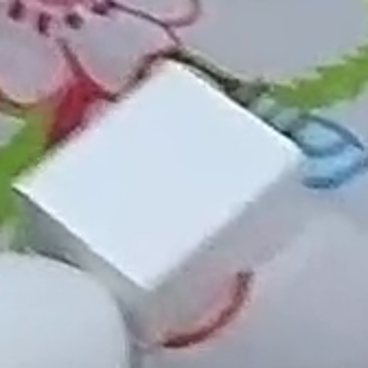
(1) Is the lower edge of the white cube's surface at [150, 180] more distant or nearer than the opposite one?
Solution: Nearer
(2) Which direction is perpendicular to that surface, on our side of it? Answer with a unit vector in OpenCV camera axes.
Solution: [-0.04, -0.59, -0.81]
